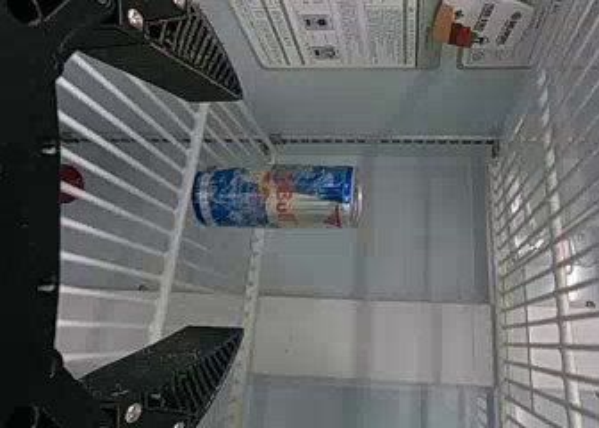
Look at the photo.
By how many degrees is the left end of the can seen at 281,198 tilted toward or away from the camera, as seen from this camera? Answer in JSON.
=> {"direction": "away", "degrees": 18}
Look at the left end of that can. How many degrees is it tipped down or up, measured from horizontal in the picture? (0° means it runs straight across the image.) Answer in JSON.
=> {"direction": "up", "degrees": 2}
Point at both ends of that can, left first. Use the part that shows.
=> 193,195 and 361,200
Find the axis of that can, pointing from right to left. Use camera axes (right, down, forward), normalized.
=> [-0.97, -0.03, 0.26]
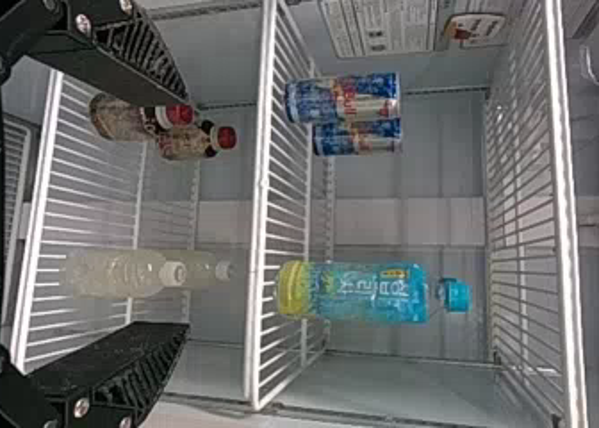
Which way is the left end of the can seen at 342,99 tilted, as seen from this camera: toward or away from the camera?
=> away
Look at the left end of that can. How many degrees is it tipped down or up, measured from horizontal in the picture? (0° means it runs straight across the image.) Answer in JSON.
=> {"direction": "down", "degrees": 3}
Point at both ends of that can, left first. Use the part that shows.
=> 285,102 and 400,96
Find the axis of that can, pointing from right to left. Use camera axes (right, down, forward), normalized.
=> [-0.95, -0.02, 0.31]
